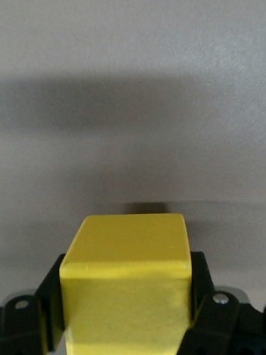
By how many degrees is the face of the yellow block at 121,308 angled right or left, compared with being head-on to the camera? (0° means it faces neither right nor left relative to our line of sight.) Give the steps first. Normal (right, down, forward): x=-0.10, y=0.28, z=-0.95
Result: 9 degrees left
